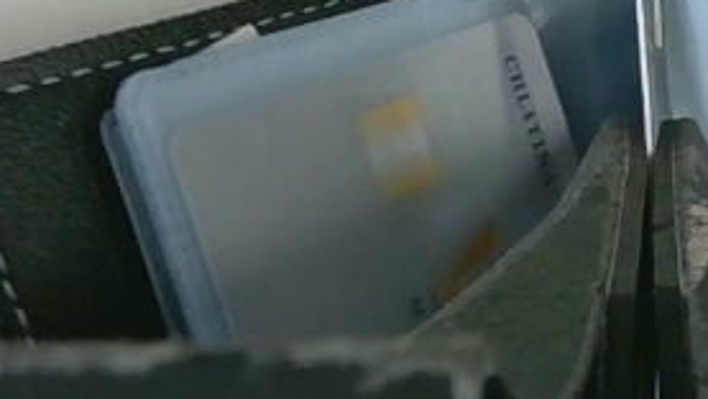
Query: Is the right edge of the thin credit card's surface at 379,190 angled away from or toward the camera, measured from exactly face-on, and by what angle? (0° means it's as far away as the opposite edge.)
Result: 26 deg away
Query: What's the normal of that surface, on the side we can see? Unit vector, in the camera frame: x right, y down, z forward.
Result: [0.41, -0.08, -0.91]
